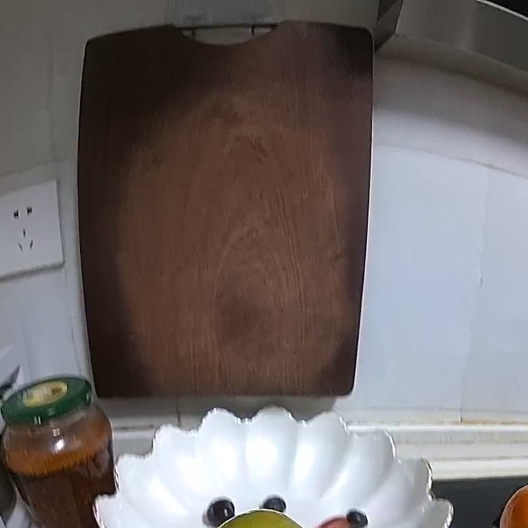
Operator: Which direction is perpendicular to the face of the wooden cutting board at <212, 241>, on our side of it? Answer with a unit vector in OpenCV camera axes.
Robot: (0.03, 0.09, -1.00)
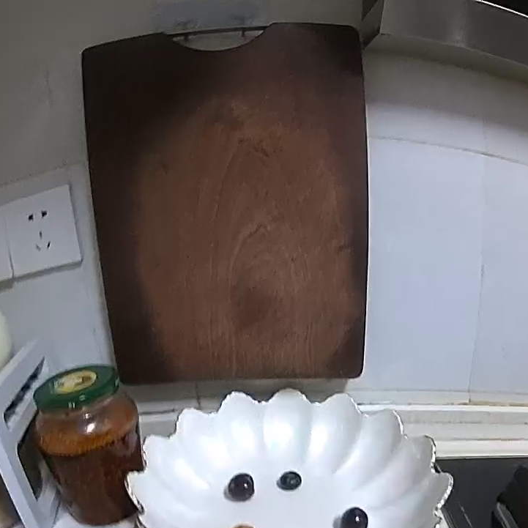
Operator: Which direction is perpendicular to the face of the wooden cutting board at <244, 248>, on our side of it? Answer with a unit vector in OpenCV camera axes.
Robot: (0.01, 0.14, -0.99)
